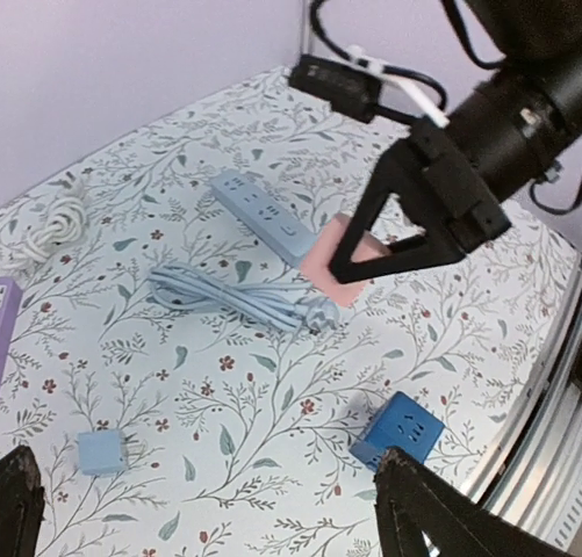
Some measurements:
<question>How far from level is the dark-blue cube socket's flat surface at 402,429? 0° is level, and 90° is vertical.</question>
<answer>2 deg.</answer>
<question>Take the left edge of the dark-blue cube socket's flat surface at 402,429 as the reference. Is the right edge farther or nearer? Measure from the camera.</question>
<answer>Farther.</answer>
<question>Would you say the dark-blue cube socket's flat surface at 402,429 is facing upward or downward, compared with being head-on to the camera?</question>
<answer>Up.</answer>
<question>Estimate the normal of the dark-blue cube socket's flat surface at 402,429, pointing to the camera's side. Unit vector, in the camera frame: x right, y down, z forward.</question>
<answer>[0.08, -0.57, -0.82]</answer>
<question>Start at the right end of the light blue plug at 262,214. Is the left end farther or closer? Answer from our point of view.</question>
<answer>Farther.</answer>
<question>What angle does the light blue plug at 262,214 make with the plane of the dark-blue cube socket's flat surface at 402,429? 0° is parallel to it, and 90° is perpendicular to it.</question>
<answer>2 deg.</answer>
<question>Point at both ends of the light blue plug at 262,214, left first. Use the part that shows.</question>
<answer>217,173 and 306,257</answer>
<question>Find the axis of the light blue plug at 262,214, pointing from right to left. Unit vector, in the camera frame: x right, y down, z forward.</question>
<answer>[-0.65, -0.67, 0.36]</answer>
